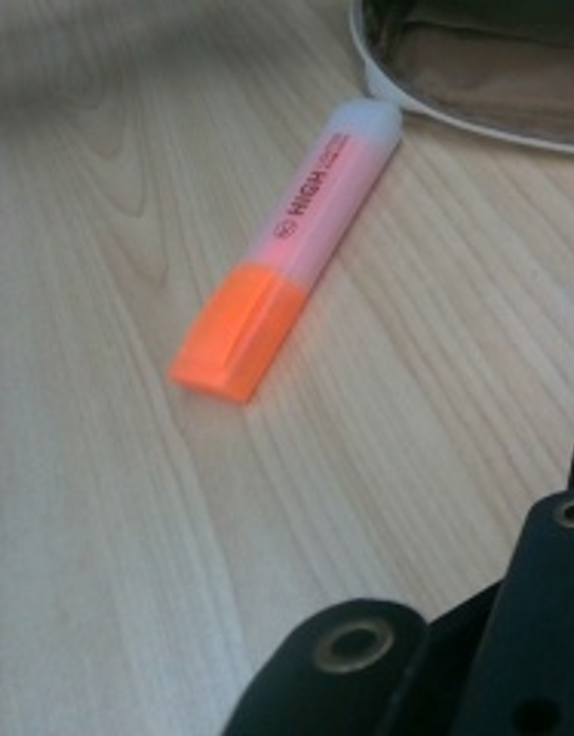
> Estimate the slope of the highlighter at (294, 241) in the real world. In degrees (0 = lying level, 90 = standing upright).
1°
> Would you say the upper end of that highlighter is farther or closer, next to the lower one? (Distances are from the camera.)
Farther
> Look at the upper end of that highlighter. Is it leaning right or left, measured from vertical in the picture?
Right
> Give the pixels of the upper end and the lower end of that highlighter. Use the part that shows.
(382, 97) and (203, 393)
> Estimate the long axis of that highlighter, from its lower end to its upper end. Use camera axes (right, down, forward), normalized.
[0.42, -0.87, 0.25]
